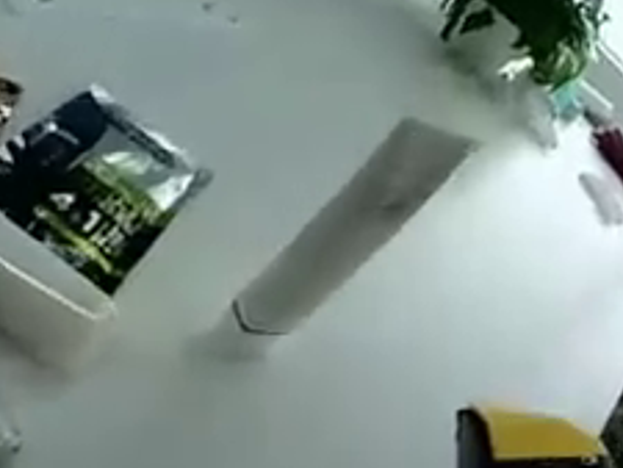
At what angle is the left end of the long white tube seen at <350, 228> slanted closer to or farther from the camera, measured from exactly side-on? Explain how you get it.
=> Ends: left <241, 332>; right <455, 119>
Axis, right to left (right, down, forward): x=-0.58, y=0.60, z=0.55
Result: 33° farther from the camera
